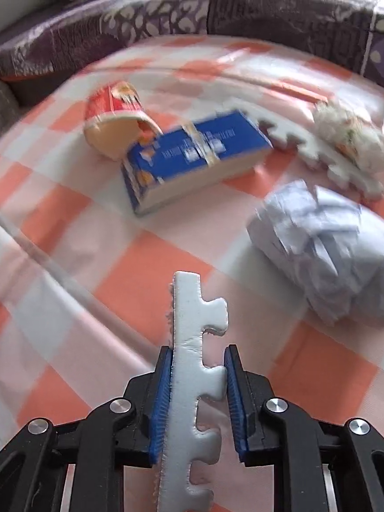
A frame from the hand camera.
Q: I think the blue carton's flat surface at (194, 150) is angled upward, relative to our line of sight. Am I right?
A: yes
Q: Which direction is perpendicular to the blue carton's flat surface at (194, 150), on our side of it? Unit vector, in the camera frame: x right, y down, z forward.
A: [-0.17, -0.45, -0.87]
